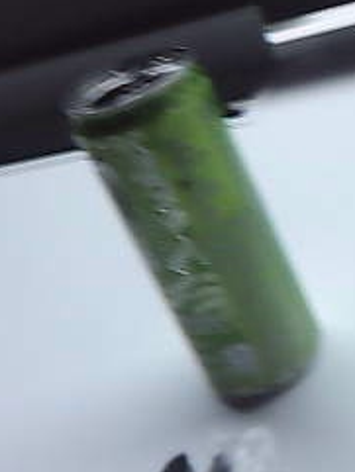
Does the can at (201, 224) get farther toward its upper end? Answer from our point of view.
nope

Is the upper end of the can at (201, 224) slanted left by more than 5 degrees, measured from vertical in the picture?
yep

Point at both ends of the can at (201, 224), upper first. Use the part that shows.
(126, 62) and (278, 392)

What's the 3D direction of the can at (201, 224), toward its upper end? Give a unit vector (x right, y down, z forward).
(-0.39, -0.80, -0.46)

